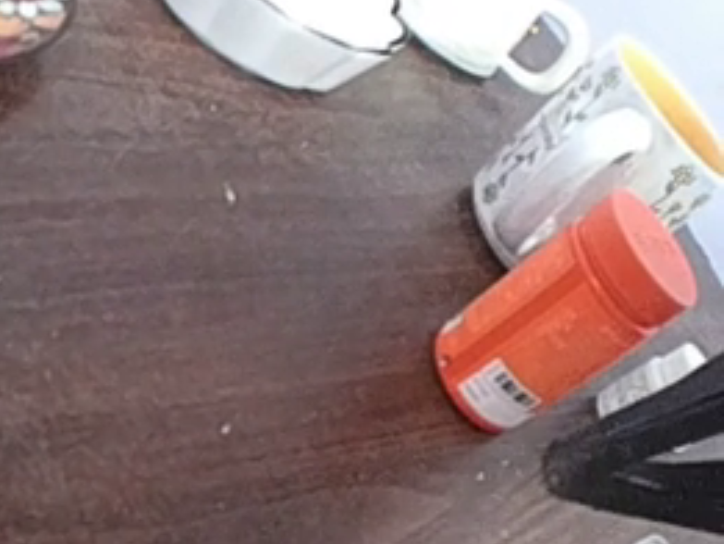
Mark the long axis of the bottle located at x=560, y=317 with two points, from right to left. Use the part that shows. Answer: x=671, y=235 and x=448, y=395
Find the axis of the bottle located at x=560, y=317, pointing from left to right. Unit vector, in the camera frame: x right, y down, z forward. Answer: (0.64, -0.56, -0.53)
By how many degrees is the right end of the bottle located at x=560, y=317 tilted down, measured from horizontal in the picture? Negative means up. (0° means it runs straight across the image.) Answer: -36
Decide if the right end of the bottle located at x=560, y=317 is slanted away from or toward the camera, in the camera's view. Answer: Toward the camera
